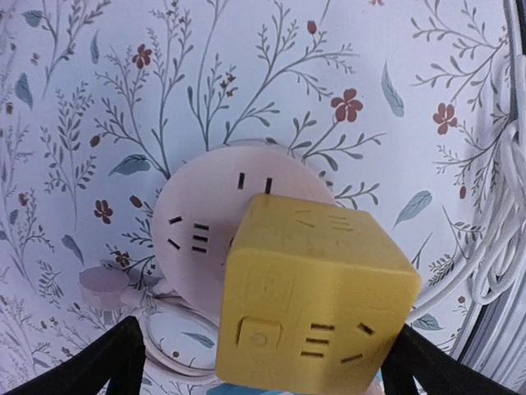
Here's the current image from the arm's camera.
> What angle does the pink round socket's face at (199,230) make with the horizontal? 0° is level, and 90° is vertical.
2 deg
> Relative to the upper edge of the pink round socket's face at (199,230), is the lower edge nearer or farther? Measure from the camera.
Farther
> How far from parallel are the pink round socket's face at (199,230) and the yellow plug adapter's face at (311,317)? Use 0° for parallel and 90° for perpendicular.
0 deg
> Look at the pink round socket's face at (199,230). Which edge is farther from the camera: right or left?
Left
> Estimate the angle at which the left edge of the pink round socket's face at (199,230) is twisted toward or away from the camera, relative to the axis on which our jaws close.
Away by 6 deg
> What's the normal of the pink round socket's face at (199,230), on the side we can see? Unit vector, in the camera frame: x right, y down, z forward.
[-0.09, 0.24, -0.97]
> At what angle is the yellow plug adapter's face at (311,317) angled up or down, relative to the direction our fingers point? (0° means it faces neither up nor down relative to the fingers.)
Up by 12 deg
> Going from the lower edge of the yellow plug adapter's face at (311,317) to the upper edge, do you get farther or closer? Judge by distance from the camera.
Closer
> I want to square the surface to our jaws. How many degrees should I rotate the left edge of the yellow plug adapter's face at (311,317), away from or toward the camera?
Turn it toward the camera by 6 deg
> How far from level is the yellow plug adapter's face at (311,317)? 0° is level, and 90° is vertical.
2 deg
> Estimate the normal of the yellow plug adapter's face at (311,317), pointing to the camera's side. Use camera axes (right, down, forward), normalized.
[-0.10, 0.24, -0.97]
